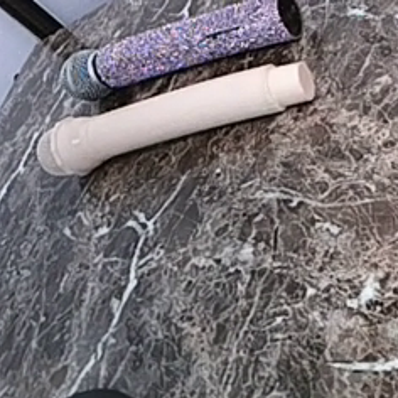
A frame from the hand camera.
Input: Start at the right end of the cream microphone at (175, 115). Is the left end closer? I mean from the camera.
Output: No.
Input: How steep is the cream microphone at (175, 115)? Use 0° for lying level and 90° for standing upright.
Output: 4 deg.
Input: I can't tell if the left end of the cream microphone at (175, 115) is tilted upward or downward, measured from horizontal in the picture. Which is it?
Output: Downward.
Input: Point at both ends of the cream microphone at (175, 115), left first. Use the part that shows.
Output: (39, 159) and (314, 80)
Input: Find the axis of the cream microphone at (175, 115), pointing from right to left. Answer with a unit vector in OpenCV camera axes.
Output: [-0.83, 0.16, 0.54]
